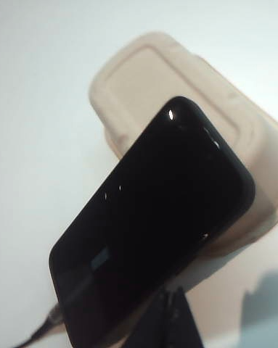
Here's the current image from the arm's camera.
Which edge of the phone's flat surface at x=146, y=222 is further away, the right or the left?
The left edge.

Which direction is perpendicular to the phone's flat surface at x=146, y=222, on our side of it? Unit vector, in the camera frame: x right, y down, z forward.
(-0.70, -0.11, -0.71)

